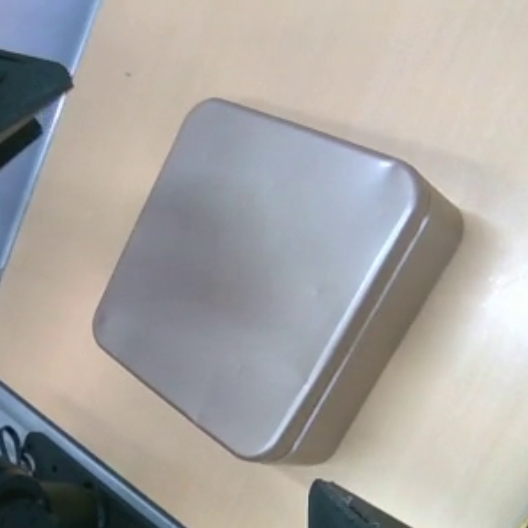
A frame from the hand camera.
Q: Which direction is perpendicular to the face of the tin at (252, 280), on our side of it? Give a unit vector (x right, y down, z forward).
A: (-0.50, -0.28, -0.82)
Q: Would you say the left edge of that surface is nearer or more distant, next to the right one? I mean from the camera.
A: more distant
